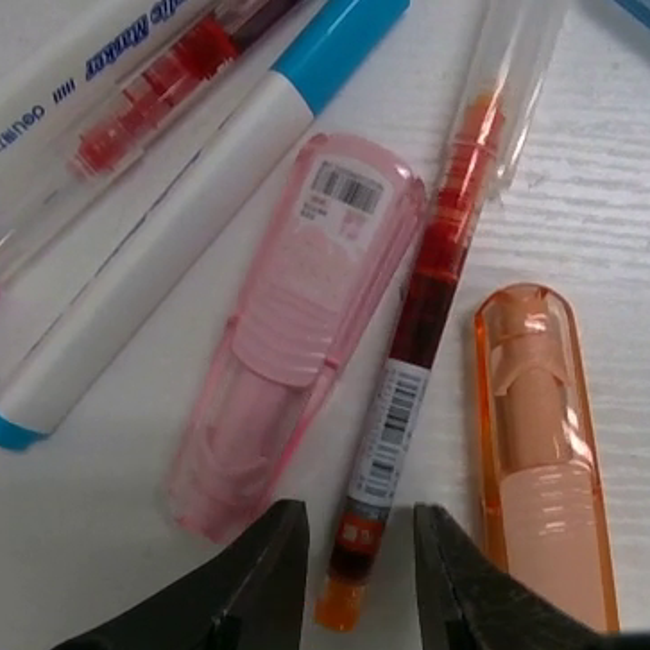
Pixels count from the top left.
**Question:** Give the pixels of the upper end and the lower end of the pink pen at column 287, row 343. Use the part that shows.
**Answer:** column 379, row 146 and column 199, row 534

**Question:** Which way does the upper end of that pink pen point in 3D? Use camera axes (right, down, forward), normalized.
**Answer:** [0.43, -0.90, 0.06]

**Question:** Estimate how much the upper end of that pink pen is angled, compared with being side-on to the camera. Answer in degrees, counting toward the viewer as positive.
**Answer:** -1

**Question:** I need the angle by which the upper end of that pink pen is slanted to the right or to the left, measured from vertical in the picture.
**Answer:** to the right by 25 degrees

